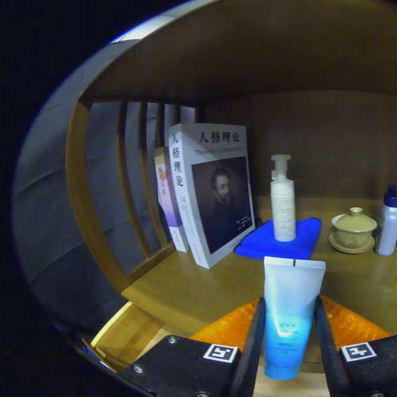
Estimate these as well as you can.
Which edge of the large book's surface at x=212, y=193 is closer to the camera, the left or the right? left
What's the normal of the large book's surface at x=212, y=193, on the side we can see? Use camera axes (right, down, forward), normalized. (0.65, 0.03, -0.76)
